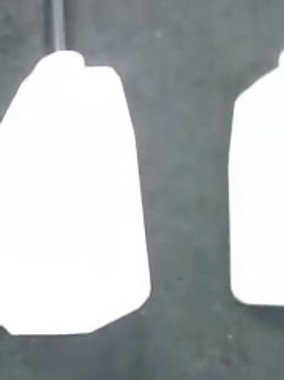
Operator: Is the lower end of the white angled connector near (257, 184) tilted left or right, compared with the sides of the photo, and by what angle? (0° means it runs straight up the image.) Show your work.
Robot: Ends: lower (253, 305); upper (259, 57)
Result: left by 1°
